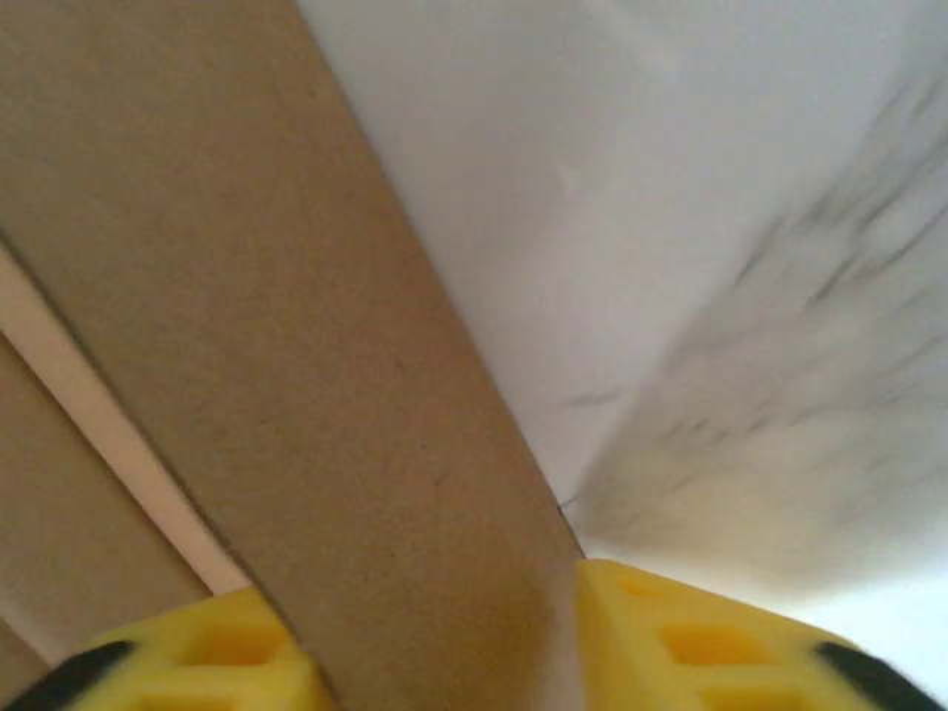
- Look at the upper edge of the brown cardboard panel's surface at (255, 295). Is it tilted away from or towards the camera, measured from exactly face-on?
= Away from the camera
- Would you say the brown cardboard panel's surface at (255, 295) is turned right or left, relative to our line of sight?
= Right
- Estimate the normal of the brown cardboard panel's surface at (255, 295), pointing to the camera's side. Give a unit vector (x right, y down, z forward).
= x=0.84, y=-0.14, z=-0.53
